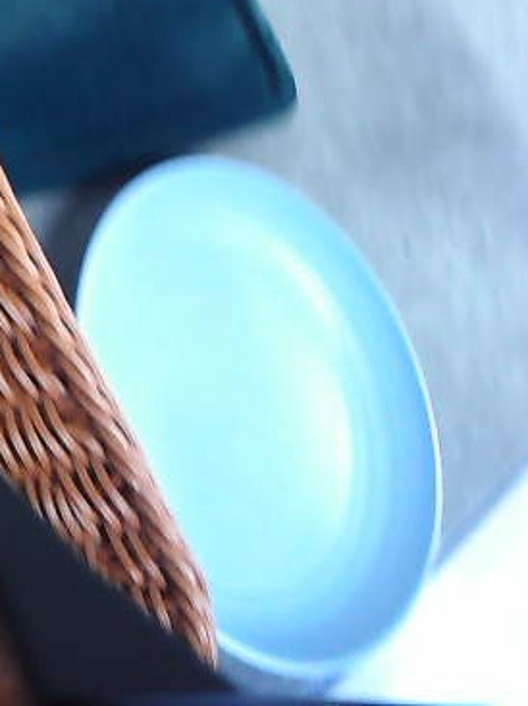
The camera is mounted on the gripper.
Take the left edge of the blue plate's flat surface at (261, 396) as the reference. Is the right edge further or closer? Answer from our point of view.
further

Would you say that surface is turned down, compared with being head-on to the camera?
no

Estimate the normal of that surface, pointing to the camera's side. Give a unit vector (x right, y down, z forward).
x=0.74, y=-0.25, z=-0.62

